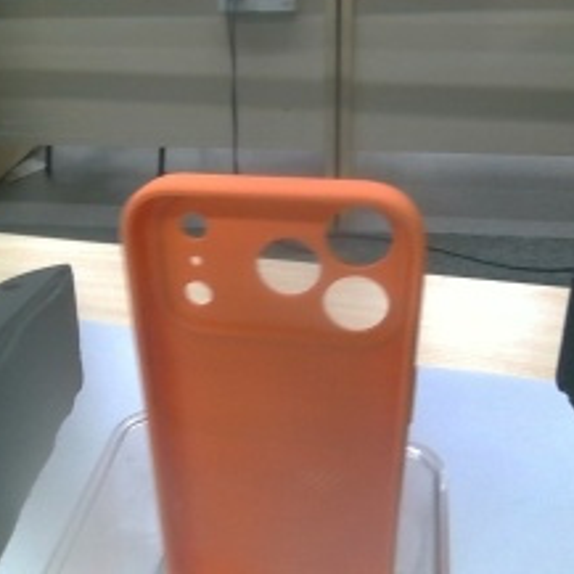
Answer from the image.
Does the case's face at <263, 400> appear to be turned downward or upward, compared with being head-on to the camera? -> Down
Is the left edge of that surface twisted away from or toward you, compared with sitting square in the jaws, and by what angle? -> 10° away
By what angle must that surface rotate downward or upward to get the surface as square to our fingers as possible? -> Turn it 5° up
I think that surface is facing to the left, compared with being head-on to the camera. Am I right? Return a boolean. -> True
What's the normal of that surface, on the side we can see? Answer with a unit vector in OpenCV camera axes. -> (-0.15, 0.42, -0.89)
